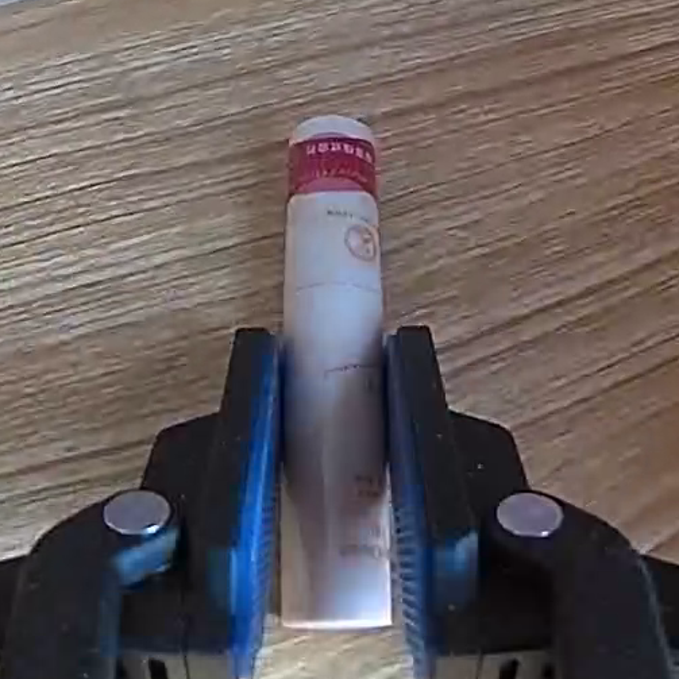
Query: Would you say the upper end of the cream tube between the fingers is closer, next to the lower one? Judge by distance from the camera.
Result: No.
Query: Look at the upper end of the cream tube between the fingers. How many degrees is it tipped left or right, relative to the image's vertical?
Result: Left by 1°.
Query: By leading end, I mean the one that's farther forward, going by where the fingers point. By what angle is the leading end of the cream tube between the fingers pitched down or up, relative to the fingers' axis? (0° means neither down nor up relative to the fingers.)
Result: Up by 43°.
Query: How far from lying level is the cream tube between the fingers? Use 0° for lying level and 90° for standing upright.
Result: 4°.
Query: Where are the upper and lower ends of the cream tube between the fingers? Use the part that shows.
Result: column 330, row 116 and column 336, row 628
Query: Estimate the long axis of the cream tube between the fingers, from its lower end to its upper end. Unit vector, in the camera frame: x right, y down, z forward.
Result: [-0.01, -0.95, 0.32]
